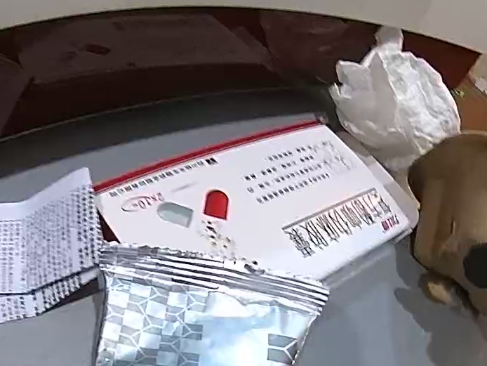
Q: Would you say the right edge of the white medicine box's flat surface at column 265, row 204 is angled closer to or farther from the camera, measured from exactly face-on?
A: farther
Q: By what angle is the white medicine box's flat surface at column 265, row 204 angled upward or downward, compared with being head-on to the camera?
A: 40 deg up
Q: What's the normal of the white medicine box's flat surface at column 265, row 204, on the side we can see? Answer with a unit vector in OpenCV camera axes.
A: [0.34, -0.63, -0.70]
